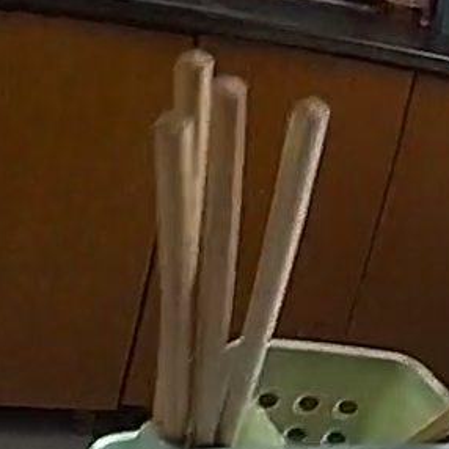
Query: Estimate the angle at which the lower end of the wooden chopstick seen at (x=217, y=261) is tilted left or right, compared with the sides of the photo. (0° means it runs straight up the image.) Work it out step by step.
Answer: Ends: lower (x=200, y=445); upper (x=225, y=76)
Result: left by 4 degrees
